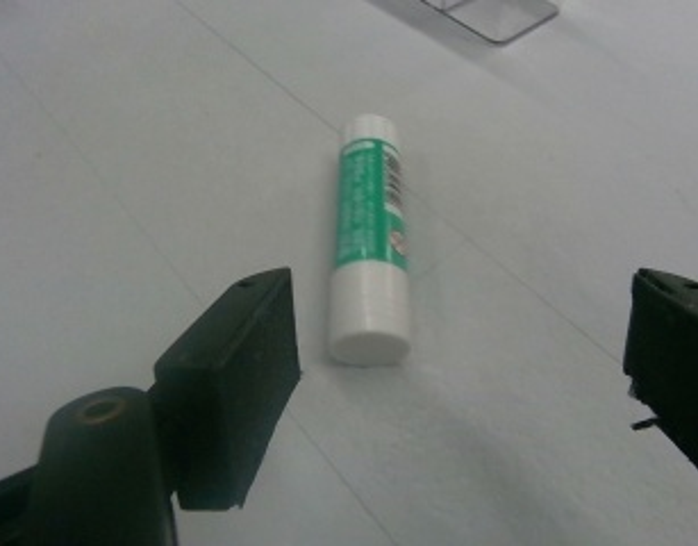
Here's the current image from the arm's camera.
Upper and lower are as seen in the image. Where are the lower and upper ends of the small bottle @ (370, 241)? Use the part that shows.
(372, 364) and (368, 114)
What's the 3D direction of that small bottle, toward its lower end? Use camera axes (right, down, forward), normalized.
(-0.01, 0.85, -0.53)
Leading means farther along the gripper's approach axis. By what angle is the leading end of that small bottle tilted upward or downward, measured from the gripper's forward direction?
40 deg upward
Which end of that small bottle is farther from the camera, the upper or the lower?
the upper end
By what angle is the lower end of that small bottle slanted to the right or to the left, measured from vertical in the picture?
1 deg to the right
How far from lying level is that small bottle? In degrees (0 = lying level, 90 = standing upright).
0 deg
